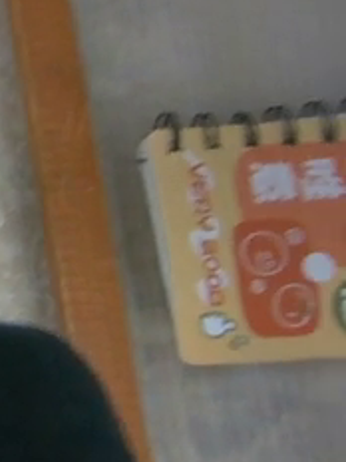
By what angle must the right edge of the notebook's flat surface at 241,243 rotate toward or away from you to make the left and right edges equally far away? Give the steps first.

Normal (right, down, forward): [0.52, 0.02, -0.85]
Result: turn it toward me by 34 degrees

